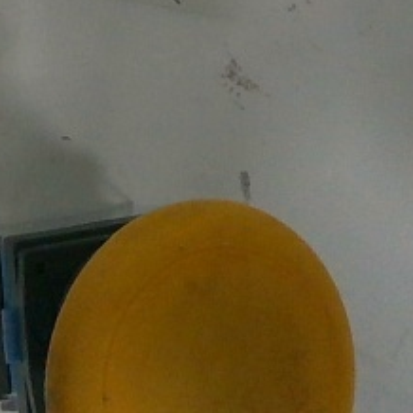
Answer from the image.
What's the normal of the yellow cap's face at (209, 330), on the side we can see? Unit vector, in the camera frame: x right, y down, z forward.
x=0.33, y=-0.03, z=-0.94
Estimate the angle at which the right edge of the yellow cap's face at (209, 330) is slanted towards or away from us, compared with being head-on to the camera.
20° away from us
